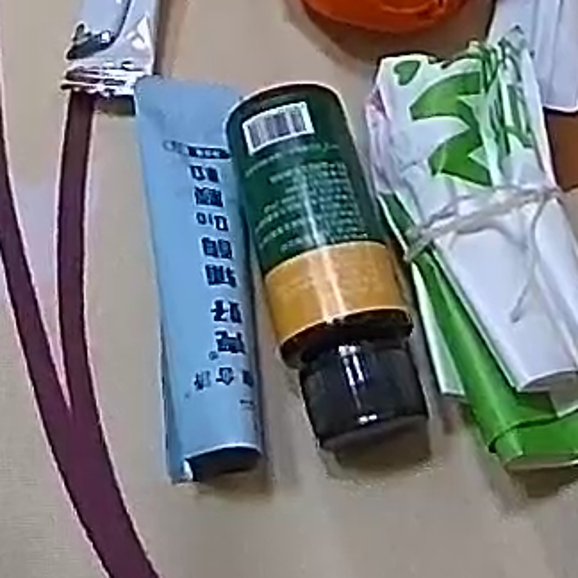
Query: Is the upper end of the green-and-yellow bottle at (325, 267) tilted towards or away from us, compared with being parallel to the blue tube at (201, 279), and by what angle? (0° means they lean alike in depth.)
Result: towards by 12°
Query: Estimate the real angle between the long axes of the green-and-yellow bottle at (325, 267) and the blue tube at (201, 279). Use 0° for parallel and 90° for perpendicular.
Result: 14°
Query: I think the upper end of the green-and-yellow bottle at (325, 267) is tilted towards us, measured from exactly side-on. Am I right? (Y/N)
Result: N
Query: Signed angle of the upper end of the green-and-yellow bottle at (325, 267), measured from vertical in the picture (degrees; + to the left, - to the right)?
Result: 18
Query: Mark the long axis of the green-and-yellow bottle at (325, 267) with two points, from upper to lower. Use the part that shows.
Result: (269, 88) and (382, 444)
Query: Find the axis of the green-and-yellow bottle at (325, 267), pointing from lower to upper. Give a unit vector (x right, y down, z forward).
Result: x=-0.27, y=-0.92, z=0.29
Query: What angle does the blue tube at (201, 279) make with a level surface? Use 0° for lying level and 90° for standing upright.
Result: 6°
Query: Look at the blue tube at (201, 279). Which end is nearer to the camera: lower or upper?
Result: lower
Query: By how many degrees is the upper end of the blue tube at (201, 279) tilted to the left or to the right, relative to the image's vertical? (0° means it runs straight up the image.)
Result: left by 6°
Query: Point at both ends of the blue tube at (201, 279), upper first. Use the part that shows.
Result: (179, 75) and (224, 481)
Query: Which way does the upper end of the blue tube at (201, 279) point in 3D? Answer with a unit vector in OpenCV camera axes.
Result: x=-0.15, y=-0.86, z=0.49
